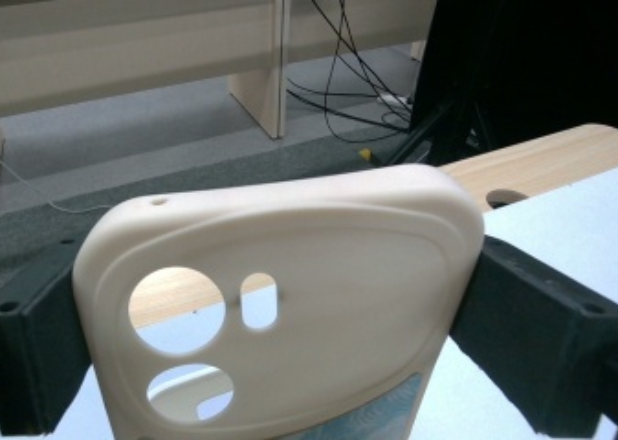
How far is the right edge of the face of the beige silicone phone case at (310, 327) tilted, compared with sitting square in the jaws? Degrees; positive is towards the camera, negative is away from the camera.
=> -7
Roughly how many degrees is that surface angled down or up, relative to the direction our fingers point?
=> 6° down
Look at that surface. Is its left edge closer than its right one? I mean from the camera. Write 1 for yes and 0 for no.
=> 1
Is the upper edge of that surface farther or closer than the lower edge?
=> closer
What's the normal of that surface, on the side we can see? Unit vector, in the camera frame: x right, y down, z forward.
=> (0.27, 0.40, -0.87)
